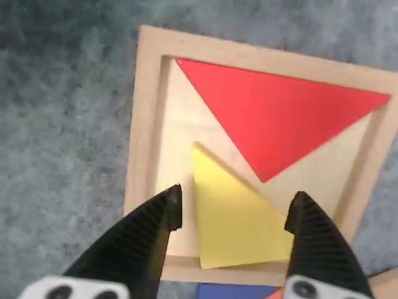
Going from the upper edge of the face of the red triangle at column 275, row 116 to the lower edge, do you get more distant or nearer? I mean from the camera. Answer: more distant
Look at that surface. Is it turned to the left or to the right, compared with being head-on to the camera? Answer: right
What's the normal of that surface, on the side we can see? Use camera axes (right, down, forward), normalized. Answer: [0.09, 0.35, -0.93]
